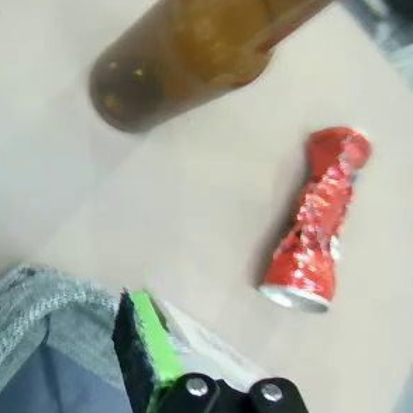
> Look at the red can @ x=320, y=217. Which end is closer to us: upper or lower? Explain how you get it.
Ends: upper x=345, y=125; lower x=288, y=307
Axis, lower to upper (right, down, forward): (0.37, -0.88, 0.29)
Result: Lower.
